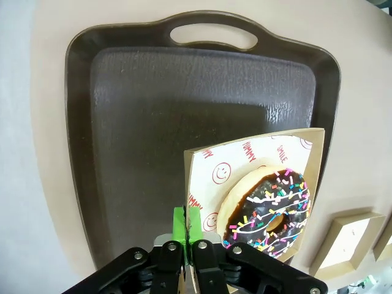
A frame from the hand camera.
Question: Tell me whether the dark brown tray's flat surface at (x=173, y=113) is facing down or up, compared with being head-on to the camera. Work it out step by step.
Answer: Normal (right, down, forward): x=0.10, y=0.31, z=-0.95
Result: Down.

